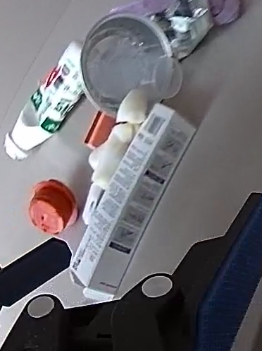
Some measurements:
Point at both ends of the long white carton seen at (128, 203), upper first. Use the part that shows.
(178, 114) and (84, 295)
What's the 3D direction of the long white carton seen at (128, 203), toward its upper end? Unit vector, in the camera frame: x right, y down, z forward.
(0.51, -0.86, -0.07)
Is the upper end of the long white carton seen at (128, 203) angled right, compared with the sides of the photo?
Yes.
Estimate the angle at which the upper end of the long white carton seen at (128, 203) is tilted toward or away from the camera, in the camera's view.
Toward by 8 degrees.
